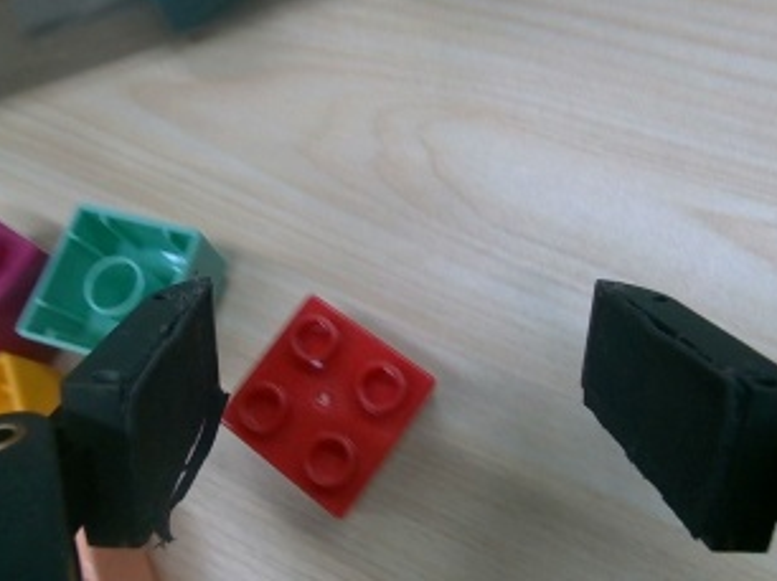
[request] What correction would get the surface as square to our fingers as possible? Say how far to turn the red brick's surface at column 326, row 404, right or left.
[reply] Turn it right by 3 deg.
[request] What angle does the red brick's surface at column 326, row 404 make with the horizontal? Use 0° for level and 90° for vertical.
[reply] 5 deg.
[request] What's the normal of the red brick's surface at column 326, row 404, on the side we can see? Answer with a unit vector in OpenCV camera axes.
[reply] [0.03, -0.29, -0.96]
